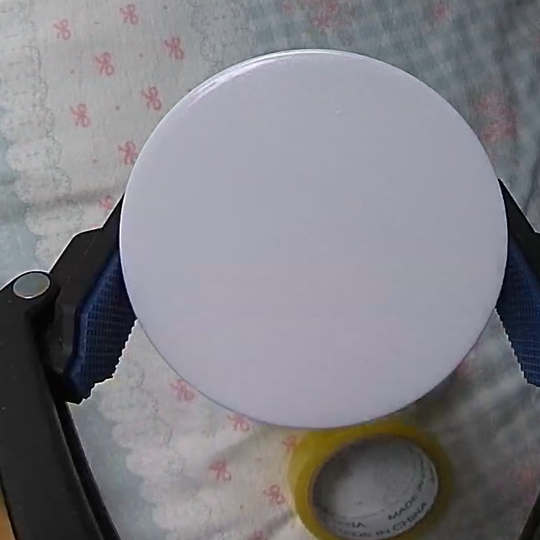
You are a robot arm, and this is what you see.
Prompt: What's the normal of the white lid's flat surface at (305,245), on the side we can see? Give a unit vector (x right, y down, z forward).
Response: [-0.06, 0.07, -1.00]

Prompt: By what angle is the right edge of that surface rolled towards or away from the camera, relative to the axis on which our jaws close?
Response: 1 degree away from the camera

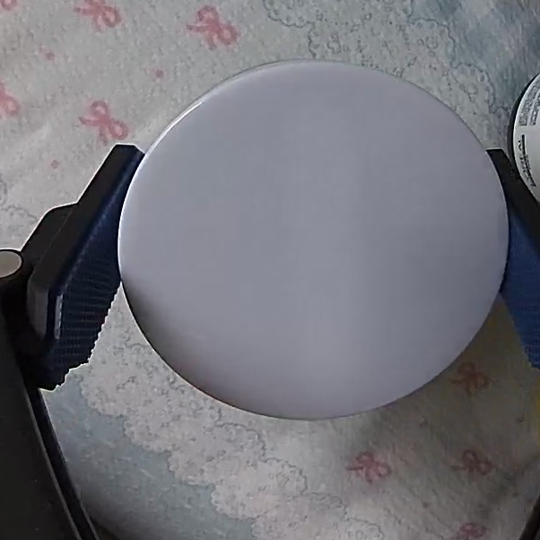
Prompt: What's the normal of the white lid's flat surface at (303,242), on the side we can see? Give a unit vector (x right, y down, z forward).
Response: [-0.02, 0.23, -0.97]

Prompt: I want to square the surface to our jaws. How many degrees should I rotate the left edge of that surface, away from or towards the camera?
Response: turn it 2 degrees away from the camera

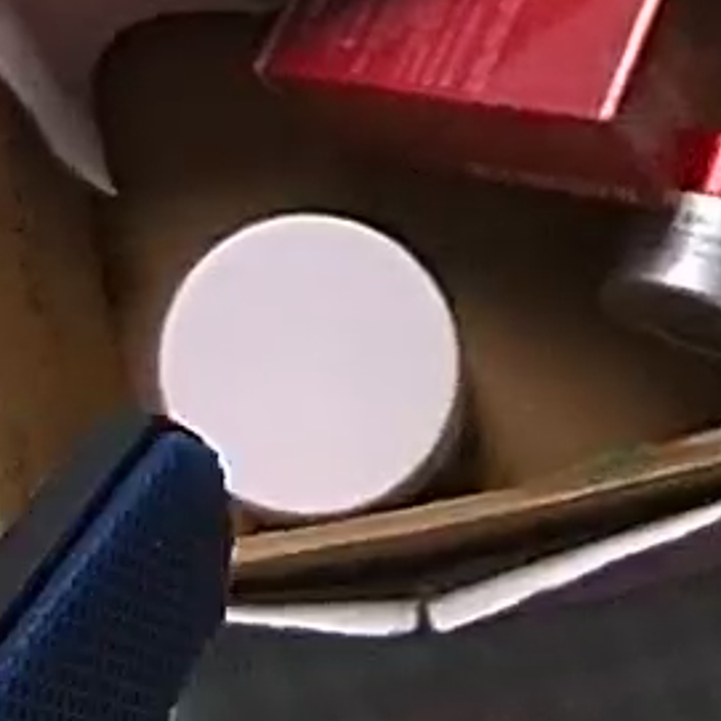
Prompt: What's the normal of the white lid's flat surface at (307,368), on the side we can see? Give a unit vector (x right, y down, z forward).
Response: [-0.13, -0.22, -0.97]

